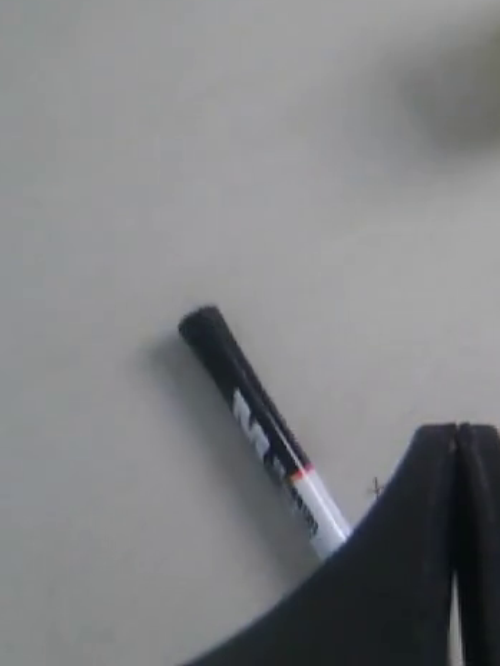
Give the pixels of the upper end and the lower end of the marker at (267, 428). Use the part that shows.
(193, 311) and (340, 547)
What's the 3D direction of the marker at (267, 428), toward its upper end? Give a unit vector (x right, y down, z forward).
[-0.51, -0.84, 0.18]
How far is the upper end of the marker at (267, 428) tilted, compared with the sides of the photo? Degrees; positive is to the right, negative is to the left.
-32
